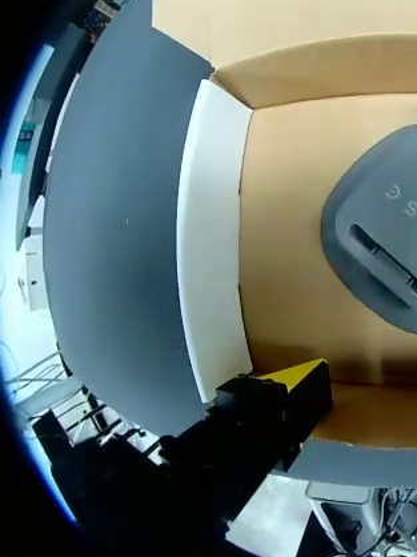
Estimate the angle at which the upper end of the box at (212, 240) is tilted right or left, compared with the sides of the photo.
0°

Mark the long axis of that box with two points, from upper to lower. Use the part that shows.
(234, 84) and (234, 397)

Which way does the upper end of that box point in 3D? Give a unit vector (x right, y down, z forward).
[-0.07, -0.99, -0.14]

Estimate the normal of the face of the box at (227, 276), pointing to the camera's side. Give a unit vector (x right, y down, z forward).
[0.60, 0.08, -0.79]

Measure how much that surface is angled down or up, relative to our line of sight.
6° down

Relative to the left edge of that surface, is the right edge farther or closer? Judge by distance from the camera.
Farther

